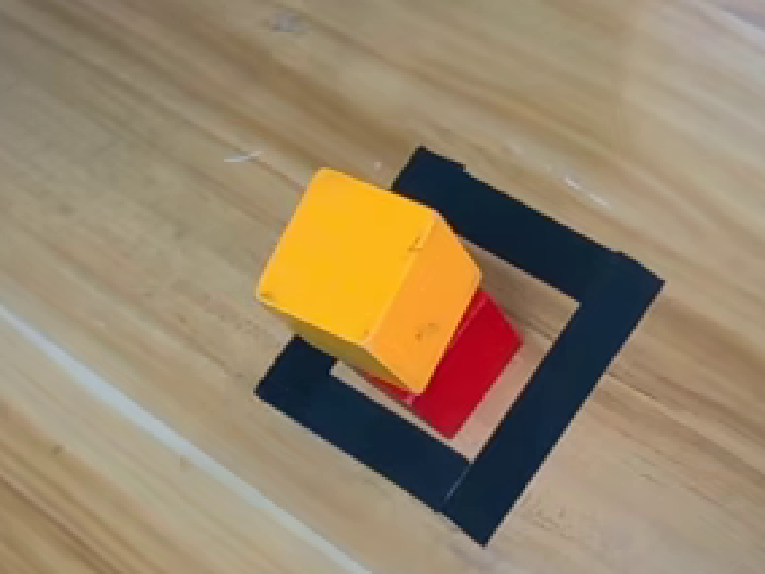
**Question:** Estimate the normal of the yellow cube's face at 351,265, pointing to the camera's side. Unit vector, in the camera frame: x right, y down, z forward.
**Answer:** (-0.40, -0.36, -0.84)

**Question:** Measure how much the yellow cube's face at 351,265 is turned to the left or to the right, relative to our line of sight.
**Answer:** left by 27 degrees

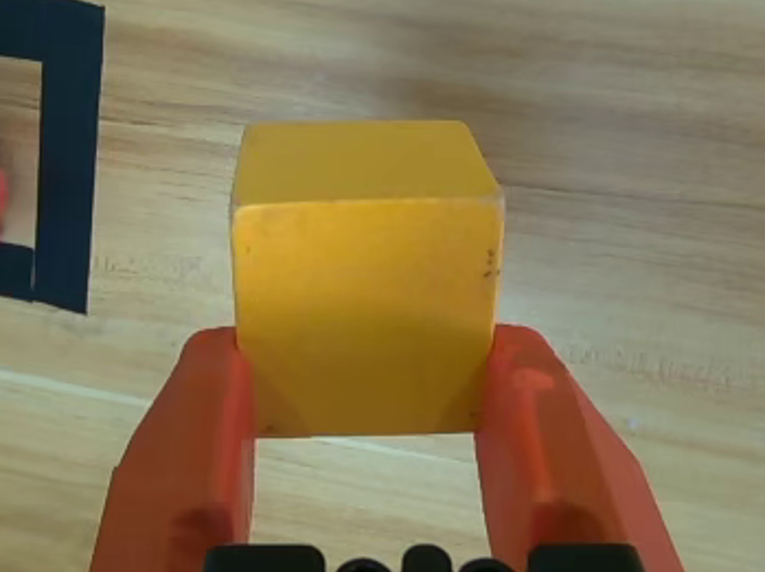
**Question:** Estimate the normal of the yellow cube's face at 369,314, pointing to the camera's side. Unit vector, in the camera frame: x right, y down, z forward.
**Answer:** (0.05, 0.46, -0.88)

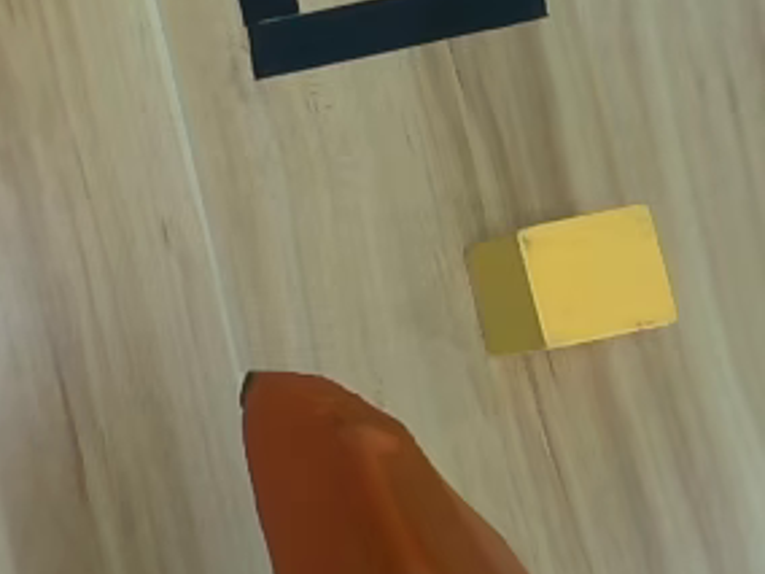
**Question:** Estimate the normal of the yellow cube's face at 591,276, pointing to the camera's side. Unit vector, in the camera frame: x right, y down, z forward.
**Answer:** (0.29, -0.06, -0.95)

